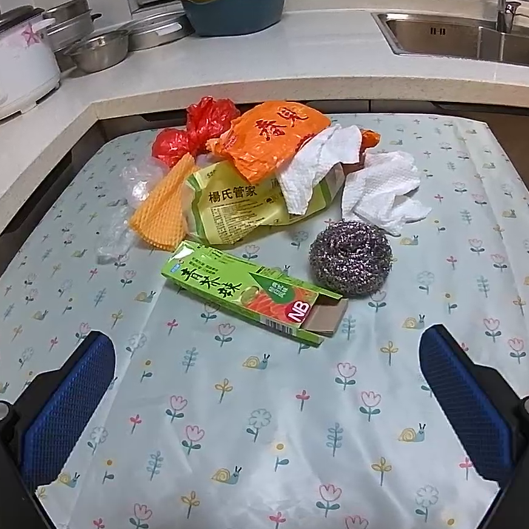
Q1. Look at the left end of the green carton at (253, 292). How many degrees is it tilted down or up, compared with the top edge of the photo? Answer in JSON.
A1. {"direction": "up", "degrees": 23}

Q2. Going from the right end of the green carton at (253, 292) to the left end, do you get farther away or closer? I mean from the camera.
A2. Farther away.

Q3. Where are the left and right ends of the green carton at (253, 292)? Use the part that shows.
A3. (168, 253) and (339, 327)

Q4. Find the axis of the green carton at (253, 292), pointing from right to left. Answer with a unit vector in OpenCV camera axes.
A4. x=-0.84, y=-0.32, z=0.44

